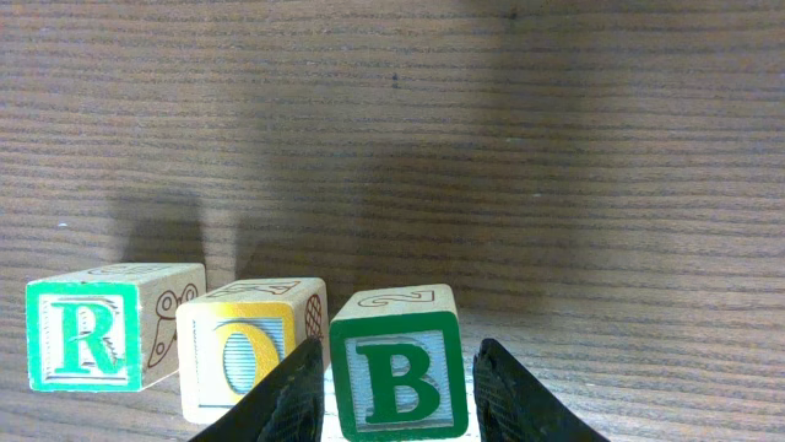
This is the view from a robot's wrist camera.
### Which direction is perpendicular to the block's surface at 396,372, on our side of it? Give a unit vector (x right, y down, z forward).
(-0.05, 0.00, -1.00)

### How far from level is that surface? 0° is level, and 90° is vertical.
4 deg

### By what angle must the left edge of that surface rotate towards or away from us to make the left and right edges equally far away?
turn it 2 deg towards us

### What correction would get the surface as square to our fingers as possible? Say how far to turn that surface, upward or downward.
turn it 26 deg down

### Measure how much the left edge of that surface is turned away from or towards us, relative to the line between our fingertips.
2 deg away

